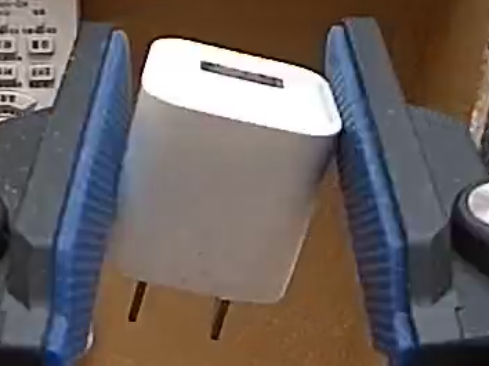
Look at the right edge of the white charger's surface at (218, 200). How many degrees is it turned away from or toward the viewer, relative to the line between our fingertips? Toward by 5°.
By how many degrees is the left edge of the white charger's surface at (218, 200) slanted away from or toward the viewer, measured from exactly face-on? Away by 6°.
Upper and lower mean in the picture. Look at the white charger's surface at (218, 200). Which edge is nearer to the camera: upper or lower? Upper.
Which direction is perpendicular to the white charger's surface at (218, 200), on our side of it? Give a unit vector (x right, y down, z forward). [-0.06, 0.42, -0.90]
